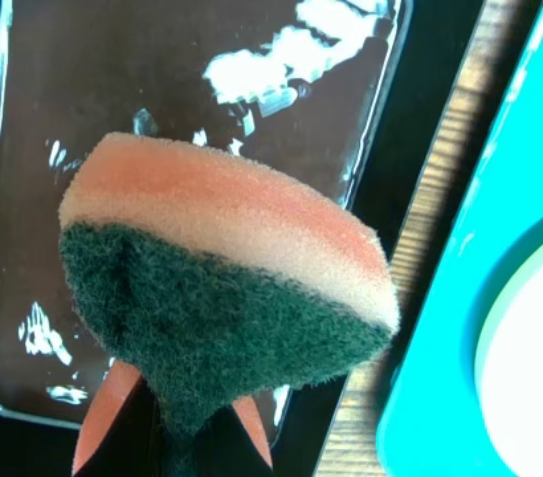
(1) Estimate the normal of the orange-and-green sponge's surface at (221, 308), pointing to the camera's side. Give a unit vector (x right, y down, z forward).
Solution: x=-0.03, y=0.51, z=-0.86
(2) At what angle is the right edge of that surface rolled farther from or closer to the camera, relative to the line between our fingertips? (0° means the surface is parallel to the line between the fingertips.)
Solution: closer to the camera by 12°
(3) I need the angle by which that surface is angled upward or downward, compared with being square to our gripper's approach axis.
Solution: downward by 5°
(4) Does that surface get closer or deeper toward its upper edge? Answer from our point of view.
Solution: closer
